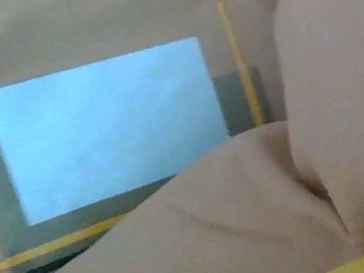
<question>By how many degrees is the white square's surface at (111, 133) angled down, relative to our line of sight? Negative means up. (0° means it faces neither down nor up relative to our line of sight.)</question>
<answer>8</answer>
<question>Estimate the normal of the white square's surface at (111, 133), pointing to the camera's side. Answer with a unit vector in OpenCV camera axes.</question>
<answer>(-0.01, 0.14, -0.99)</answer>
